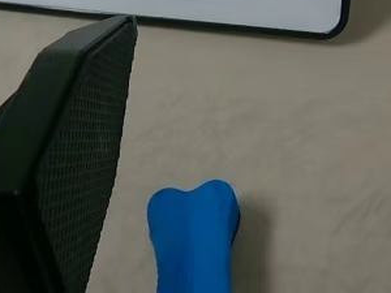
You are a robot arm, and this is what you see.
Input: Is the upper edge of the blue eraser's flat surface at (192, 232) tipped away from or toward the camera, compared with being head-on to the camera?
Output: Away
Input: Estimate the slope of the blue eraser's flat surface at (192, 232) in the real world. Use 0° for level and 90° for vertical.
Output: 7 deg
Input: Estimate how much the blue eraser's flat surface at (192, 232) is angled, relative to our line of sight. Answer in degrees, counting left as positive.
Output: 14
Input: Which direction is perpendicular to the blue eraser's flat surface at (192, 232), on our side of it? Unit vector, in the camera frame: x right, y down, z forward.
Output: [-0.23, -0.47, -0.85]
